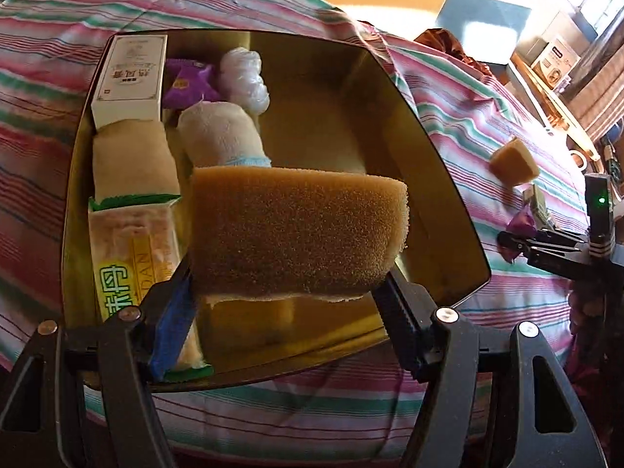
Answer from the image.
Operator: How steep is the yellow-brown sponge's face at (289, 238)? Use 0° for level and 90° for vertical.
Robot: 30 degrees.
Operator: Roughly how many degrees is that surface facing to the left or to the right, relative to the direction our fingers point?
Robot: To the right by 2 degrees.
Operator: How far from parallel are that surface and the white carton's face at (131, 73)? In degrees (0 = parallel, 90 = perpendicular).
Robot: 31 degrees.
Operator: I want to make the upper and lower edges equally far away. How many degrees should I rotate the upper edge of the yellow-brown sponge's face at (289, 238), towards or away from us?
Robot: Turn it away from us by 5 degrees.
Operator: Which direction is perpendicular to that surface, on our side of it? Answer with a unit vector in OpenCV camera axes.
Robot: x=0.14, y=0.08, z=-0.99
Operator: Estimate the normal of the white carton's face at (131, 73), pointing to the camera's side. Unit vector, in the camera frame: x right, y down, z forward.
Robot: x=0.34, y=-0.39, z=-0.85
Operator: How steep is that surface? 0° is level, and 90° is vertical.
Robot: 1 degree.
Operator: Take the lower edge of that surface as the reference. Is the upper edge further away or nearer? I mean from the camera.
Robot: Further away.
